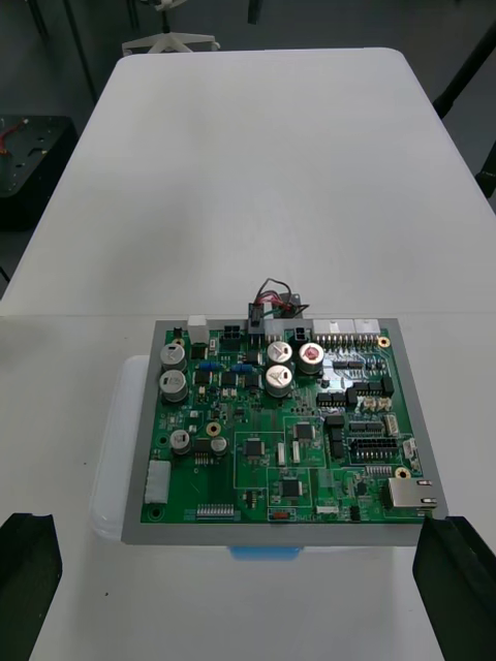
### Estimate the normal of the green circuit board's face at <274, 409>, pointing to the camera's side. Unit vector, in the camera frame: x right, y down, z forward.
x=-0.01, y=-0.58, z=-0.82

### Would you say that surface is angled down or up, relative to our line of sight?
up

